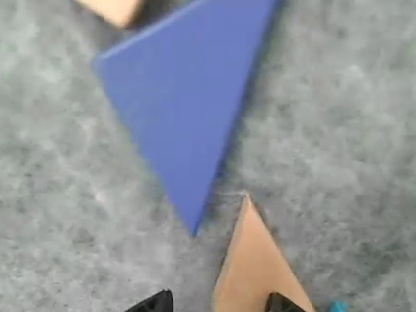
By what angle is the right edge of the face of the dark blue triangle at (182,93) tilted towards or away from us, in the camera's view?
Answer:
1 degree away
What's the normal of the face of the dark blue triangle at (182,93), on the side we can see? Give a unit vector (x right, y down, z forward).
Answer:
(0.07, 0.24, -0.97)
